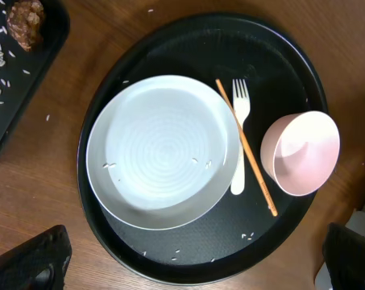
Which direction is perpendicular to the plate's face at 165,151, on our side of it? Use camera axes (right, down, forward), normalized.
x=0.34, y=0.24, z=-0.91
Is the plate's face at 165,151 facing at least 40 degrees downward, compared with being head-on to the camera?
nope
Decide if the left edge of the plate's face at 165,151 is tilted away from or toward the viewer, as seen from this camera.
toward
